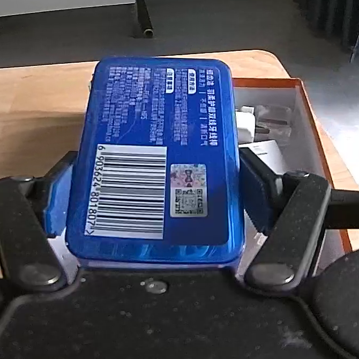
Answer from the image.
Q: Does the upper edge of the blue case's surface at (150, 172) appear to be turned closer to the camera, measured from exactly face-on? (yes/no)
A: No
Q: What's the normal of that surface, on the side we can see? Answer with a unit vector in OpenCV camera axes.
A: x=0.02, y=-0.46, z=-0.89
